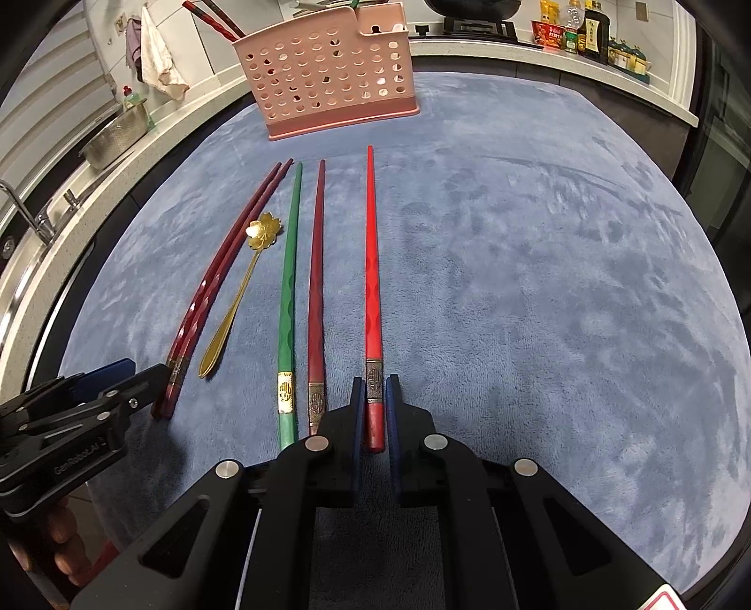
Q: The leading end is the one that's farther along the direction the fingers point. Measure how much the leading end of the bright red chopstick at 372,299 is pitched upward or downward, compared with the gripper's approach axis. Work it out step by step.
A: Ends: upper 370,146; lower 376,452
Axis, lower to upper (right, down, forward): x=-0.02, y=-0.83, z=0.55
Fingers: x=0.00, y=-0.22, z=0.98
Result: upward by 44 deg
